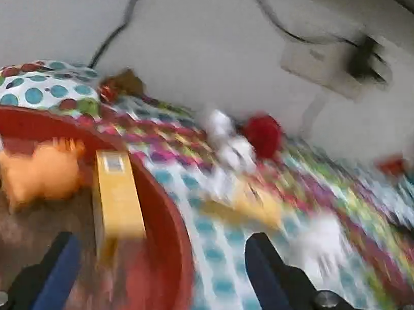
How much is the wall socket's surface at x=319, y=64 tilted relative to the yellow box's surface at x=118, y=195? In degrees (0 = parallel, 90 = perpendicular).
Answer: 88 degrees
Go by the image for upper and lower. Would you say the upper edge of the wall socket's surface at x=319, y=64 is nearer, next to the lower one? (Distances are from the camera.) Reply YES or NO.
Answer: YES
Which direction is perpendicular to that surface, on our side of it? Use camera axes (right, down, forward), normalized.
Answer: x=-0.01, y=0.61, z=-0.79
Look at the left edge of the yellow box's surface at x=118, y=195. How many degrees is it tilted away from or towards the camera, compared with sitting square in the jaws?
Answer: 14 degrees towards
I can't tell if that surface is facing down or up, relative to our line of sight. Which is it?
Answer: up
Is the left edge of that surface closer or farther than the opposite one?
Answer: closer
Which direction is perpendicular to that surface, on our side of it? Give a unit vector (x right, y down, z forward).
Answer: x=0.34, y=-0.76, z=-0.55
